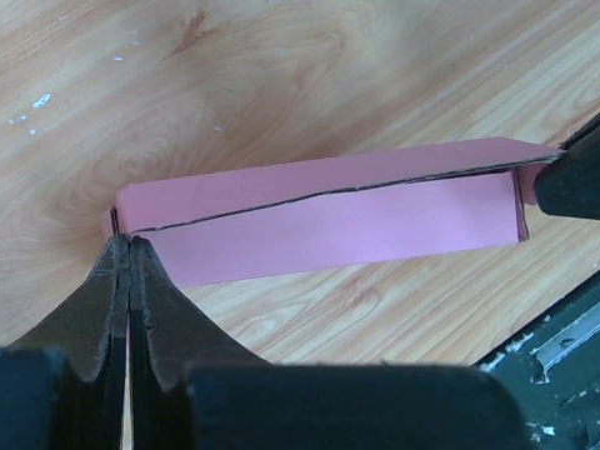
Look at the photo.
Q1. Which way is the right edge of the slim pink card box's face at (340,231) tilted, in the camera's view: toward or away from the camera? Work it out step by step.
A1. Normal (right, down, forward): x=0.39, y=0.25, z=-0.89
Result: Away

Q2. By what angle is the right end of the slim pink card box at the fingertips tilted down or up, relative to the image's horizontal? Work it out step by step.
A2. Ends: right (567,188); left (117,238)
Result: Up by 6 deg

